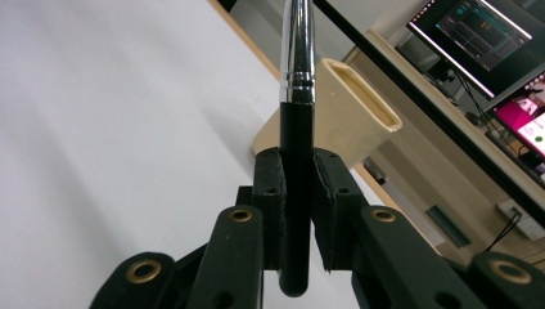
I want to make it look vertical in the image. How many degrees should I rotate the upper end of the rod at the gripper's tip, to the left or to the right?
Turn it 1° left
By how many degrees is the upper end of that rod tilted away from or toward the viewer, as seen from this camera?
1° toward
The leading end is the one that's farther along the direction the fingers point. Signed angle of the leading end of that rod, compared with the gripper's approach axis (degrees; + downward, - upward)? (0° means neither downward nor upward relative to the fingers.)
-74
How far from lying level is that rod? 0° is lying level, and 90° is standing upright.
41°
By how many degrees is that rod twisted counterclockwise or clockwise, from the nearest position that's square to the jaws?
0°
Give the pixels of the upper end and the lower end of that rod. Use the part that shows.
column 299, row 0 and column 295, row 296
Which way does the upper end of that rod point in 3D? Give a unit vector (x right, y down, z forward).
[0.01, -1.00, -0.04]
